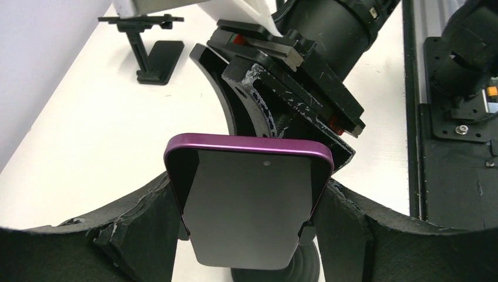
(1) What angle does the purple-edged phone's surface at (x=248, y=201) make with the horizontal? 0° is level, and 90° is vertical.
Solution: 67 degrees
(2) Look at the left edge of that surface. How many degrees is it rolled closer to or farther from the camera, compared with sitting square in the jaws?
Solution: farther by 2 degrees
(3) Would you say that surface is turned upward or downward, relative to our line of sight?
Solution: down
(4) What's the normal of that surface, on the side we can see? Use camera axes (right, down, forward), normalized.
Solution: x=-0.05, y=0.65, z=-0.75
